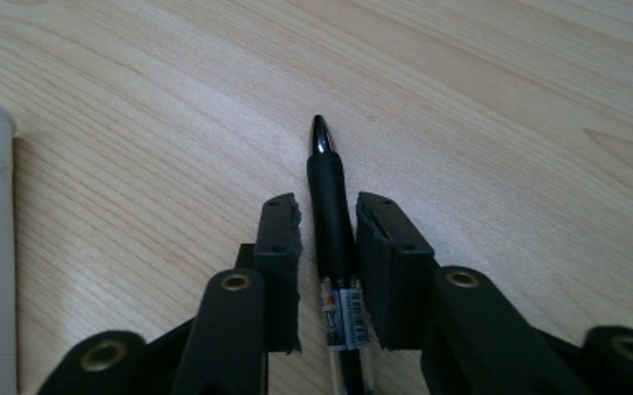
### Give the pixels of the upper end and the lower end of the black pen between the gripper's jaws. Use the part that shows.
(x=317, y=116) and (x=353, y=394)

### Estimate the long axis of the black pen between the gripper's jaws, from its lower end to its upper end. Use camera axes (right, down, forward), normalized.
[-0.11, -0.93, 0.35]

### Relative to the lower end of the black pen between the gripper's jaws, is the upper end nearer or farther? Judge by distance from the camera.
farther

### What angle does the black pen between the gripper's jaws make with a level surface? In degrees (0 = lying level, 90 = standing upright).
1°

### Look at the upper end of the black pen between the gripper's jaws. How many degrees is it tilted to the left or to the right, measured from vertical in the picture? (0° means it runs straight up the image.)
left by 7°

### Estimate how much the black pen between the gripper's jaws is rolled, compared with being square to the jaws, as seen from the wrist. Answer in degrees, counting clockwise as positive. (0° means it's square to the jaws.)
-7

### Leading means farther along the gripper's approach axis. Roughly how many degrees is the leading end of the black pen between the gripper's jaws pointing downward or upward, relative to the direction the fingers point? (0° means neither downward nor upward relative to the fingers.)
up by 51°

